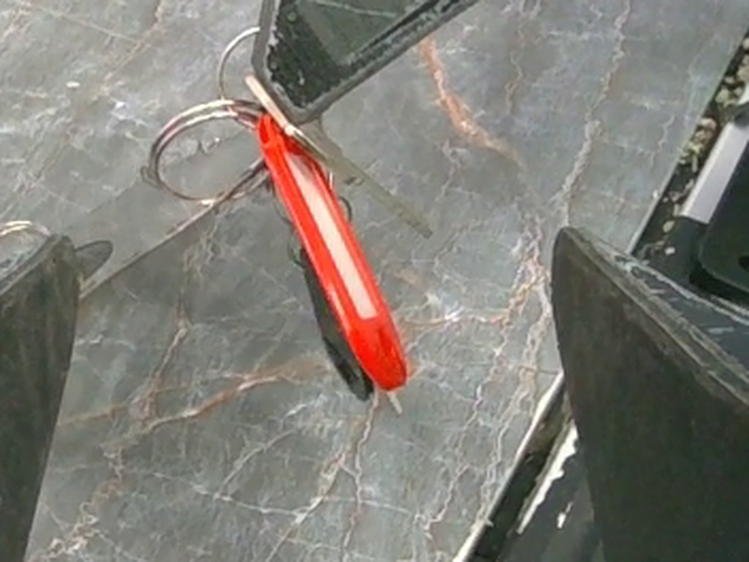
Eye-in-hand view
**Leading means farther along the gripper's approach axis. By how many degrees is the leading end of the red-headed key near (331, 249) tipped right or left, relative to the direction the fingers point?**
26 deg left

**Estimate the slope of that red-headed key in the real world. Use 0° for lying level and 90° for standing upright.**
29 deg

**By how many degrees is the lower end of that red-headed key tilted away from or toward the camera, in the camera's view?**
6 deg toward the camera

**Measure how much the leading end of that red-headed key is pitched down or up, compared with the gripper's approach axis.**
26 deg up

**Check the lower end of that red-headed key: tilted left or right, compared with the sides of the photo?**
right

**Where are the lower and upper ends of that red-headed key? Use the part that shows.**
(394, 389) and (271, 113)

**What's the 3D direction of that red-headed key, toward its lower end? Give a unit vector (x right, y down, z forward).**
(0.41, 0.91, -0.05)

